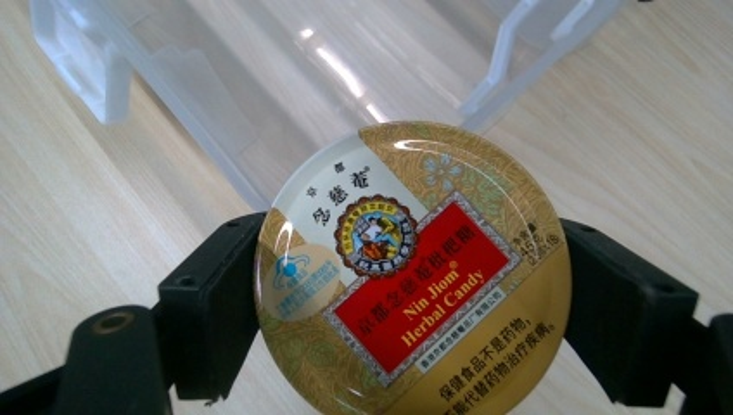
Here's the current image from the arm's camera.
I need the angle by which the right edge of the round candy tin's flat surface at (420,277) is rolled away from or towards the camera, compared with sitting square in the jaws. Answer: 2 degrees towards the camera.
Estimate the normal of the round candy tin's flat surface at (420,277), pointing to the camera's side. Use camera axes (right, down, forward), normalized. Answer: [-0.03, -0.11, -0.99]
